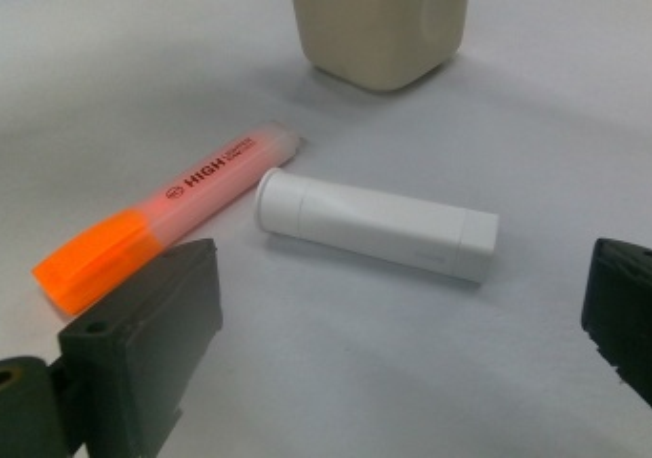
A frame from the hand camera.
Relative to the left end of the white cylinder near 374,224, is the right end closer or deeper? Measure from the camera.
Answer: Closer.
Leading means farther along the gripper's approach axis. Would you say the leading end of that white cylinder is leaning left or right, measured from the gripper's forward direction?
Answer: Left.
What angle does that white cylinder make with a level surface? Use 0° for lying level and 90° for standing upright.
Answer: 3°.
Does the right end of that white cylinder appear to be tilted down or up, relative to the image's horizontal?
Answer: Down.
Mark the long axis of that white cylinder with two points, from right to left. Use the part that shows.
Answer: 494,252 and 256,196
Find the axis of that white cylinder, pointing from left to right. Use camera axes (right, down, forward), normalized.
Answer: (0.93, 0.23, -0.28)
